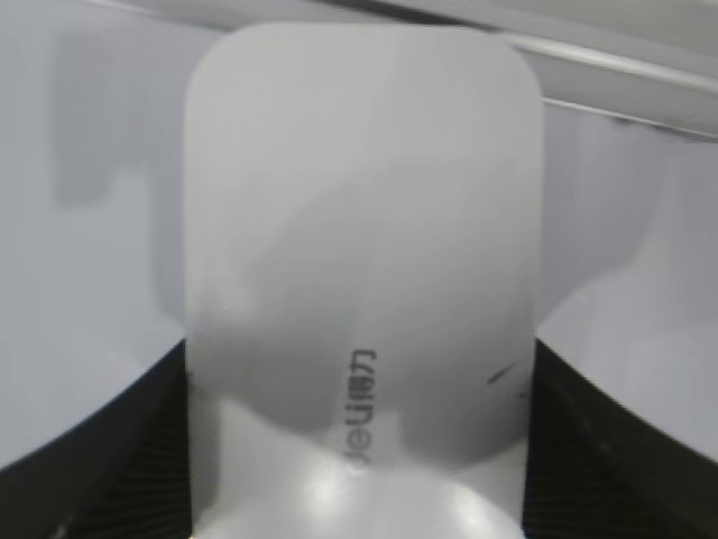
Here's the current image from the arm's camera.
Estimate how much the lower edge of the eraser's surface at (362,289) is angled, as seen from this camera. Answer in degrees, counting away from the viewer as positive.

9

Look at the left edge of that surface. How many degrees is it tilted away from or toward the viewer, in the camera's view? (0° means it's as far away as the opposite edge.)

0 degrees.

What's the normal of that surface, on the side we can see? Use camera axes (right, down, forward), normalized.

(-0.01, 0.13, -0.99)

